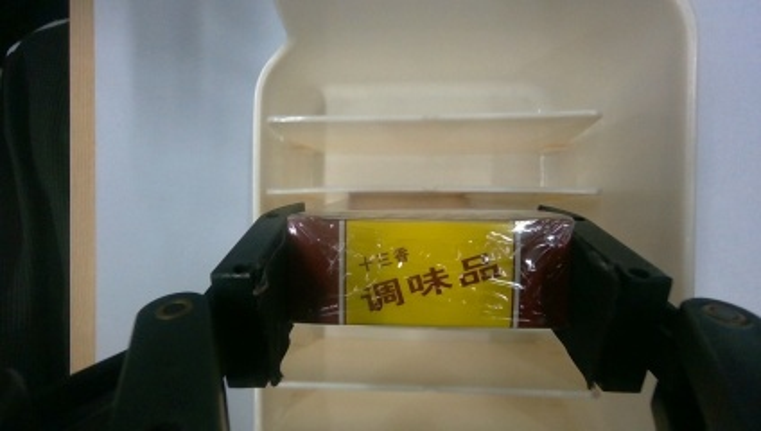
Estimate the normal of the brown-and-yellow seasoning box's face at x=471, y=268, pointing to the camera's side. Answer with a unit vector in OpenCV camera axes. (0.02, 0.17, -0.99)
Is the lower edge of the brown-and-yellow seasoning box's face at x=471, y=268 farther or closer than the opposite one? farther
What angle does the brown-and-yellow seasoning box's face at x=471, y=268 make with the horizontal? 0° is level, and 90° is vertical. 10°
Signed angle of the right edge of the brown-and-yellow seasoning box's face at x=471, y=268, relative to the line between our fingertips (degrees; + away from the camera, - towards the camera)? 1
